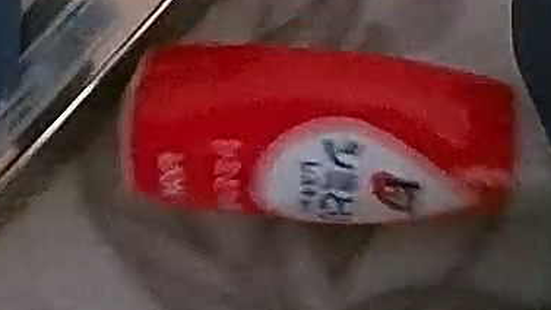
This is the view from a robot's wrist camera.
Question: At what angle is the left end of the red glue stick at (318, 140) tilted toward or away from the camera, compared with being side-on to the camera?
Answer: 3 degrees away.

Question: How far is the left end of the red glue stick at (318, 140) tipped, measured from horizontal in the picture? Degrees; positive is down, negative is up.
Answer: -3

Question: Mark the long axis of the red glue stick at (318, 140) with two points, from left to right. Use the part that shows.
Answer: (121, 122) and (516, 144)

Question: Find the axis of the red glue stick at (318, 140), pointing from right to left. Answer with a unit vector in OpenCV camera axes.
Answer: (-0.99, -0.07, 0.10)

